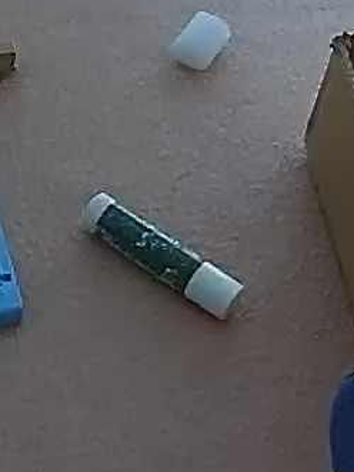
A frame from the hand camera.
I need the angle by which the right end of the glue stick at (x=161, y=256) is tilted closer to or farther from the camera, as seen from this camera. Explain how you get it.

Ends: right (x=237, y=307); left (x=85, y=204)
Axis, left to right (right, down, forward): [0.81, 0.54, -0.24]
Result: Closer to the camera by 14°

